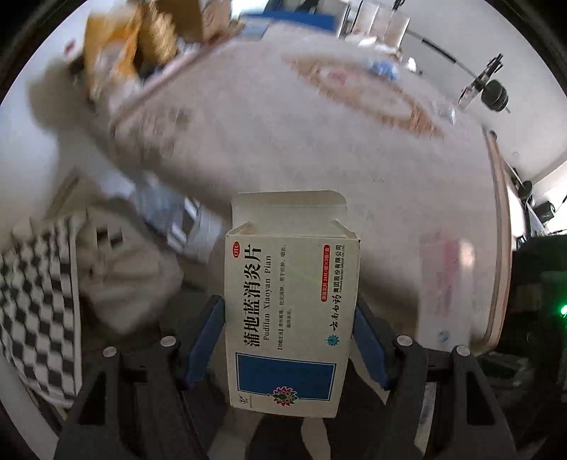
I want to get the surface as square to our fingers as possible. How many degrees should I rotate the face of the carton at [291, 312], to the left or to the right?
Turn it 9 degrees right.
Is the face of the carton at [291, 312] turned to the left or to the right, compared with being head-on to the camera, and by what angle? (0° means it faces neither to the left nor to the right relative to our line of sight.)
7 degrees left.
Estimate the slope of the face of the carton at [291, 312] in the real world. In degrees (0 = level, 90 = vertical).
18 degrees.
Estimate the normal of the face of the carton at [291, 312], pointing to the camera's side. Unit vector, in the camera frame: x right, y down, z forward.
(-0.15, -0.11, -0.98)
